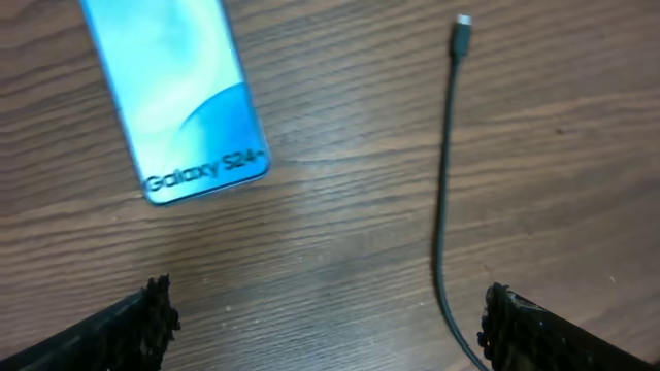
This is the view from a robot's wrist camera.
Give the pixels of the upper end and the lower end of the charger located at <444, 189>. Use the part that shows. <452, 15> and <434, 361>
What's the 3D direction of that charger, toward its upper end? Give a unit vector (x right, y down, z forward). x=0.05, y=-1.00, z=-0.01
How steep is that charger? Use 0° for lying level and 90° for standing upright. 0 degrees
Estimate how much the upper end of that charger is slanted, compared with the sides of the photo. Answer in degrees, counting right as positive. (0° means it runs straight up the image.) 3
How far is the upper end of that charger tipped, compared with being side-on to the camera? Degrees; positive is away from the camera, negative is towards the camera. 0
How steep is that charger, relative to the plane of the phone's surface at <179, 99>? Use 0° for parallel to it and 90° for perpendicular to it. 0 degrees
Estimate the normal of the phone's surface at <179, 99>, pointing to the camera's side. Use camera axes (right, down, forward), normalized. x=0.14, y=0.02, z=-0.99
